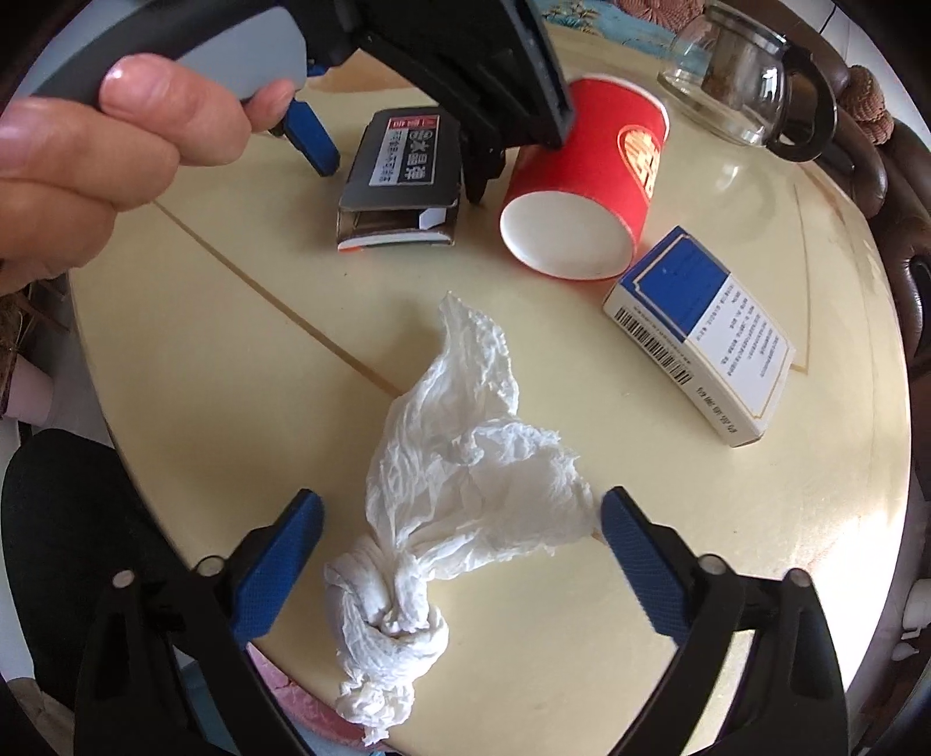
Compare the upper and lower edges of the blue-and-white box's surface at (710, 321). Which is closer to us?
The lower edge.
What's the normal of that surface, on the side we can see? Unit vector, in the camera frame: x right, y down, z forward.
[0.00, -0.35, -0.94]
